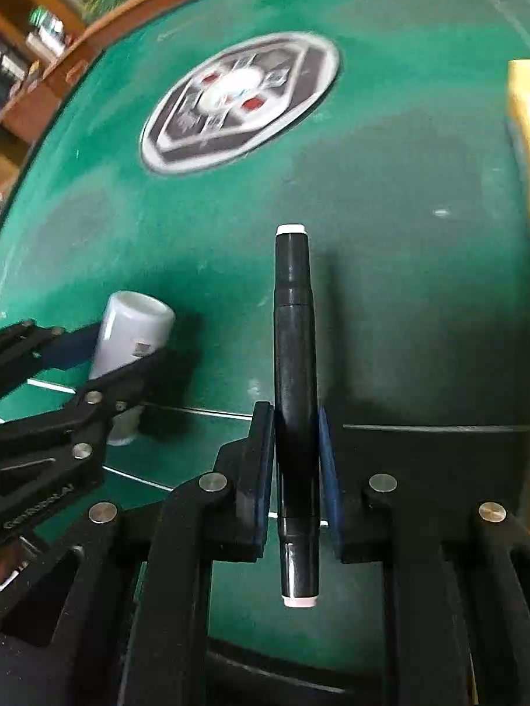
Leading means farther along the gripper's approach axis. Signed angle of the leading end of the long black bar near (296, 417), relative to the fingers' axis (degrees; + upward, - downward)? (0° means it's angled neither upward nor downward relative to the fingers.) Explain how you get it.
Ends: upper (292, 225); lower (299, 606)
Axis, lower to upper (right, down, forward): [0.00, -0.97, 0.24]
Fingers: [0.07, -0.32, 0.95]
Result: 58
